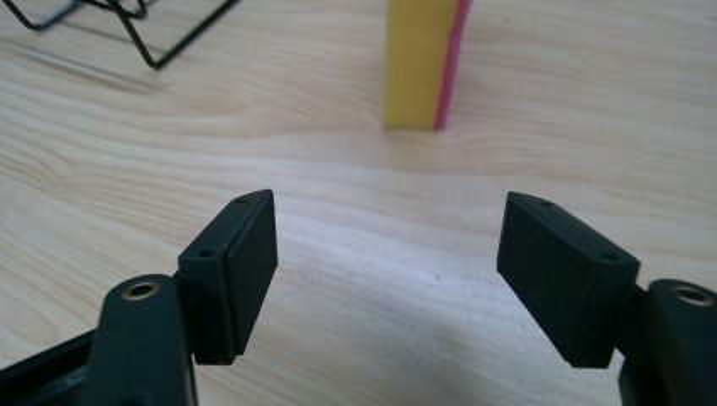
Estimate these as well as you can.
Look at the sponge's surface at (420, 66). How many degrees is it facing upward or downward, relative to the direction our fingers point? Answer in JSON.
{"direction": "down", "degrees": 40}
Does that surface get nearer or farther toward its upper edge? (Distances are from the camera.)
nearer
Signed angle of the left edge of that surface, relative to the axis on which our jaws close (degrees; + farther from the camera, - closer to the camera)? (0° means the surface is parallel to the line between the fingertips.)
9
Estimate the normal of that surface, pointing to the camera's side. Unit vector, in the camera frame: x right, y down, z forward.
(-0.15, 0.83, -0.53)
